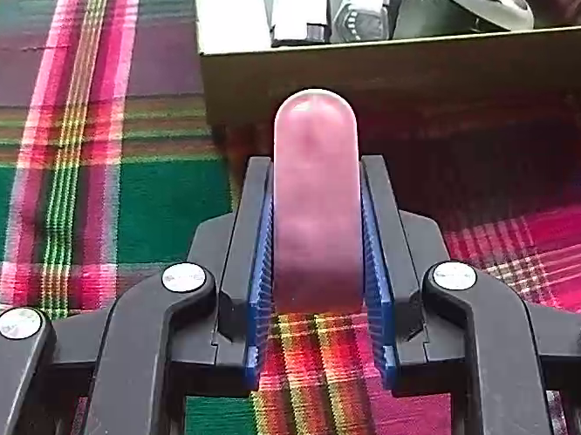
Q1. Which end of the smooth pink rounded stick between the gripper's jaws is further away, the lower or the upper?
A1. upper

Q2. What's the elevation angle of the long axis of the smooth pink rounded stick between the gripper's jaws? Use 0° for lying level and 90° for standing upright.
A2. 15 degrees

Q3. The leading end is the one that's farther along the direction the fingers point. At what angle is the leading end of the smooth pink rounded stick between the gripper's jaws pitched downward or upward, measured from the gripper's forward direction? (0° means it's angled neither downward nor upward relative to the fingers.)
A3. 44 degrees up

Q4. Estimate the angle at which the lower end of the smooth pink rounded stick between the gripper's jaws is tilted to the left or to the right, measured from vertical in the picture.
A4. 1 degree left

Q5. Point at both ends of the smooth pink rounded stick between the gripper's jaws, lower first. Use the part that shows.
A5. 314,313 and 319,89

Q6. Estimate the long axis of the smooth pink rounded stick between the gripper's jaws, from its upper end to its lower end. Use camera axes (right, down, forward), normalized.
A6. [-0.04, 0.98, -0.19]

